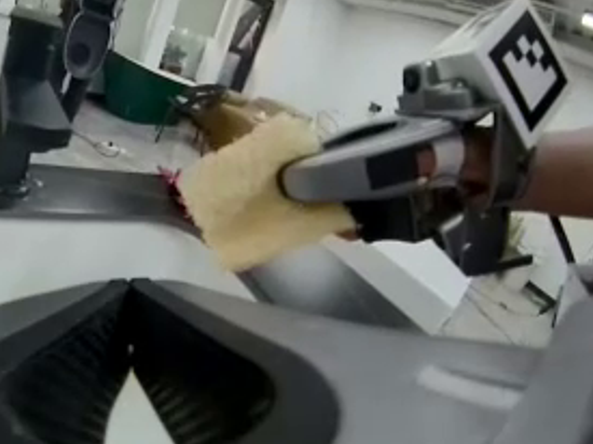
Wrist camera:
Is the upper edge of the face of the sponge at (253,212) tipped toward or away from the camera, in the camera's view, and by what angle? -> Toward by 6 degrees.
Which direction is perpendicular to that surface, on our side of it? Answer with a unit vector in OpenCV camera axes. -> [0.21, 0.12, -0.97]
